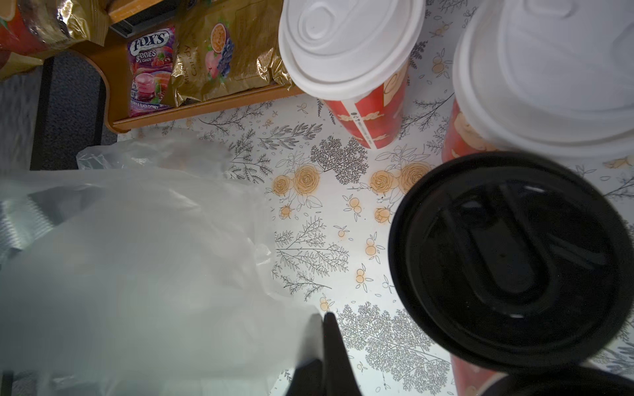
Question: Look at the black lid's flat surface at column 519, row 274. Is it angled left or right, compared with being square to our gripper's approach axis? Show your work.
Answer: Normal (right, down, forward): x=-0.25, y=-0.08, z=-0.97
Fingers: x=0.02, y=-0.44, z=0.90
Result: left

